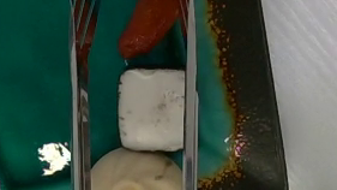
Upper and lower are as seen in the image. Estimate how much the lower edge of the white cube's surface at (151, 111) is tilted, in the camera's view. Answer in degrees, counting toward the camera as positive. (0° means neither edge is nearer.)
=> -11
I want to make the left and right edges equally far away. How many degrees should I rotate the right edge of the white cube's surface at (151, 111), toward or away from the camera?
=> Turn it away from the camera by 5 deg.
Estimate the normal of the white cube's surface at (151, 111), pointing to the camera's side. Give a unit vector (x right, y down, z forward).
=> (-0.06, 0.16, -0.98)
